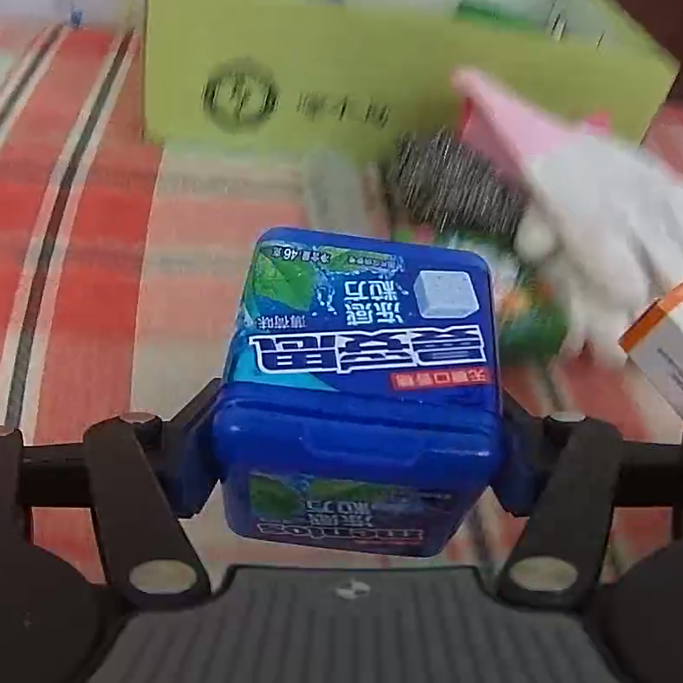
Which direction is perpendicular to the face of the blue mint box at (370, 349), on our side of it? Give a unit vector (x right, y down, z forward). (0.01, -0.53, -0.85)
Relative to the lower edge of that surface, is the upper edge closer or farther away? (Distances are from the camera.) farther away
